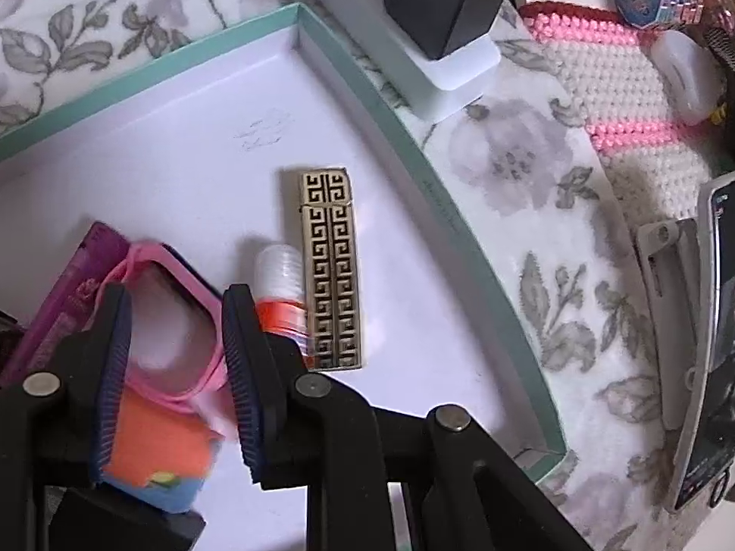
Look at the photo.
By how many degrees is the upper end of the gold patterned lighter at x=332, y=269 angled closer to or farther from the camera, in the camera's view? 13 deg farther from the camera.
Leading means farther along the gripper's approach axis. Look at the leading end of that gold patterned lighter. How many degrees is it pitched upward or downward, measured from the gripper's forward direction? 51 deg upward.
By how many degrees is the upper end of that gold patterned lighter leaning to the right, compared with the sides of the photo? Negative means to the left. -2
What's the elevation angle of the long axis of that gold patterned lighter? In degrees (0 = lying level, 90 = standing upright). 0 deg.
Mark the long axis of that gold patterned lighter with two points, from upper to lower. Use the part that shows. x=325, y=167 and x=333, y=370
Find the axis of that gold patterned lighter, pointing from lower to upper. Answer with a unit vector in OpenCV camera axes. x=-0.07, y=-0.98, z=0.19
